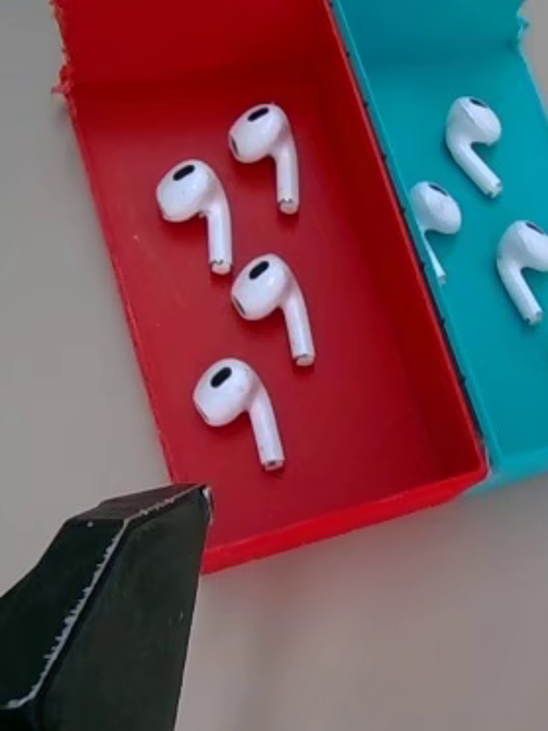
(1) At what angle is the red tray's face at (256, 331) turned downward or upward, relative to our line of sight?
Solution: up by 24°
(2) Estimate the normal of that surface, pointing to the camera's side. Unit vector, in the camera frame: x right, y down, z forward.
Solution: [0.06, -0.37, -0.93]
